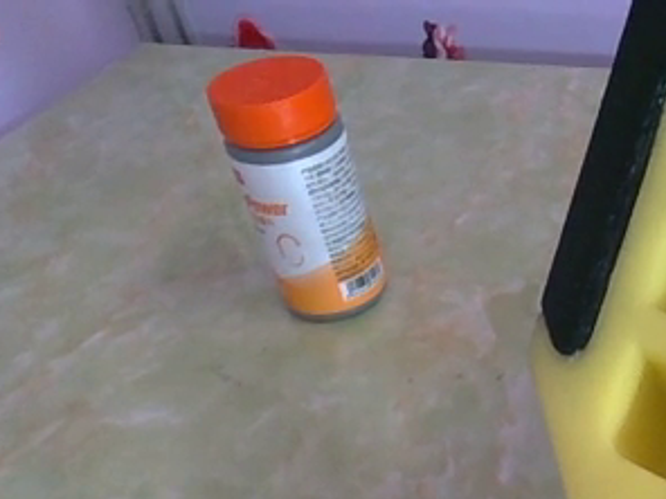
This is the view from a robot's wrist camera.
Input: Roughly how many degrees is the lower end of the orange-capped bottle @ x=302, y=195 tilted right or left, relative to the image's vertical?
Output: right by 19°
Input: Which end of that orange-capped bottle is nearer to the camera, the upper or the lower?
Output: upper
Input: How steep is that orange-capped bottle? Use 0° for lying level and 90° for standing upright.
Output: 87°
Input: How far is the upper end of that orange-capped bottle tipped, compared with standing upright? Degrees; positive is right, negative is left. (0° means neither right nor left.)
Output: 0
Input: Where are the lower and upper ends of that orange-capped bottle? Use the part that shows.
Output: x=343, y=317 and x=255, y=59
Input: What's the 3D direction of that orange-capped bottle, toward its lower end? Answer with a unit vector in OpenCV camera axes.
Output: x=0.25, y=0.86, z=0.45
